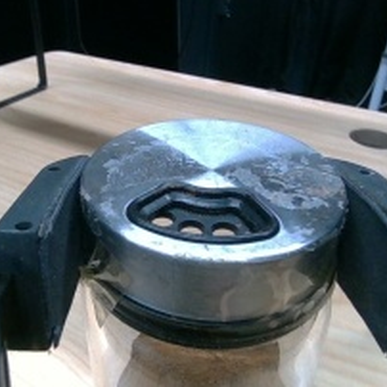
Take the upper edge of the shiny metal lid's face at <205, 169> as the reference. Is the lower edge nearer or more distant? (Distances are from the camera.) Nearer.
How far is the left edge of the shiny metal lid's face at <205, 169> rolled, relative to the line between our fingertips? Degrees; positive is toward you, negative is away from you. 1
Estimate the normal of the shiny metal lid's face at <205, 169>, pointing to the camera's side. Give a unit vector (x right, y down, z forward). (0.06, -0.81, -0.58)
